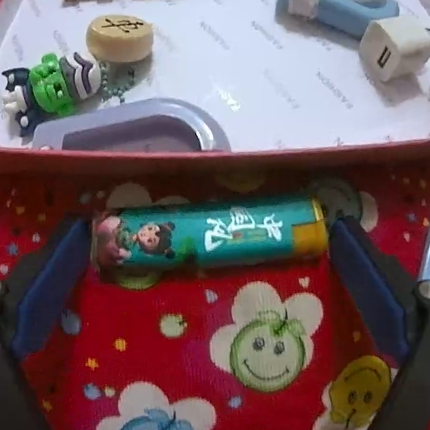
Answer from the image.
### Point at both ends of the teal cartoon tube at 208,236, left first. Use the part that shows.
91,240 and 325,223

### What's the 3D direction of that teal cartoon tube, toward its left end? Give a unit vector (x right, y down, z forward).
x=-1.00, y=0.07, z=-0.07

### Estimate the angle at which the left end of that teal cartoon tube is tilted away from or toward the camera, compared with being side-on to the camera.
toward by 3 degrees

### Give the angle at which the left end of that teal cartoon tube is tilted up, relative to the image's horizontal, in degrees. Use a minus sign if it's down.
-4

